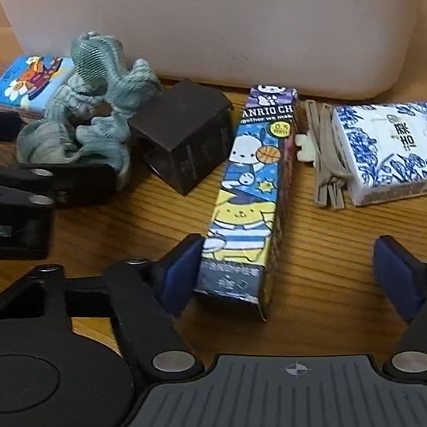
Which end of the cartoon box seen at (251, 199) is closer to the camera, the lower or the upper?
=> the lower end
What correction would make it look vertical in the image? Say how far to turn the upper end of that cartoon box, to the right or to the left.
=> turn it to the left by 11 degrees
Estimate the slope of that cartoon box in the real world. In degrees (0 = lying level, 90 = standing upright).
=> 3 degrees
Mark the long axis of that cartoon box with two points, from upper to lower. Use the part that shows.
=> (275, 85) and (229, 313)
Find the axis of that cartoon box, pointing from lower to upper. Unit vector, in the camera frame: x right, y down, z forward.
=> [0.22, -0.79, 0.57]
